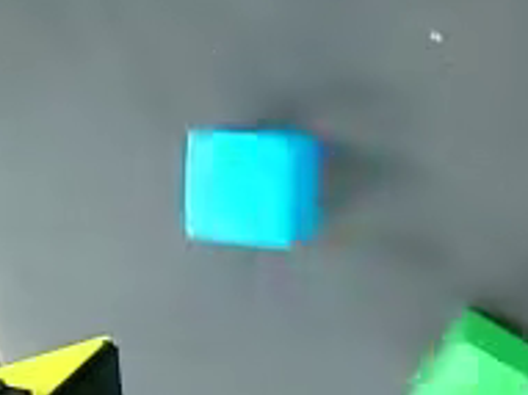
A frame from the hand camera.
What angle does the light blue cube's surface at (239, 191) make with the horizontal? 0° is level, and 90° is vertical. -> 2°
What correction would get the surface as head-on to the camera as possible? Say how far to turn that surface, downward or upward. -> turn it 6° up
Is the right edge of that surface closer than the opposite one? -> yes
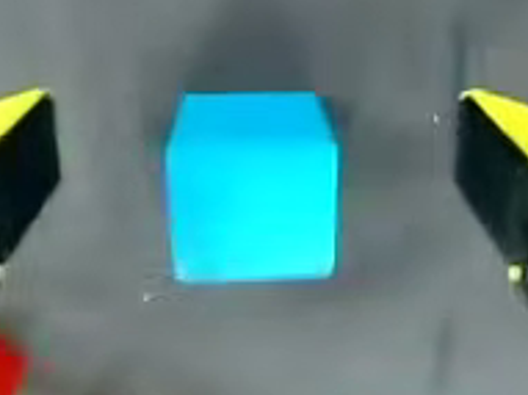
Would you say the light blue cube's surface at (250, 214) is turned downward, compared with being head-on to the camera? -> yes
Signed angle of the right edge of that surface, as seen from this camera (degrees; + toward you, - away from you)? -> -1
